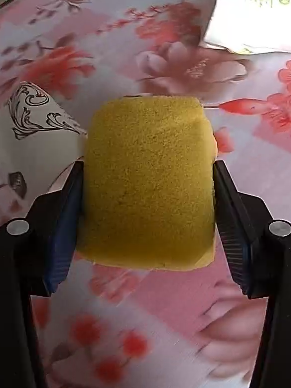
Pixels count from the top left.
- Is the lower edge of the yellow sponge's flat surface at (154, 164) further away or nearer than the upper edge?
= Nearer.
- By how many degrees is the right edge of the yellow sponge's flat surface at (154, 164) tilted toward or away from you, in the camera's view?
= 8 degrees toward me.
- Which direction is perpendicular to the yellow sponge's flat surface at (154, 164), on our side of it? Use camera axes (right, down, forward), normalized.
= (-0.15, -0.33, -0.93)
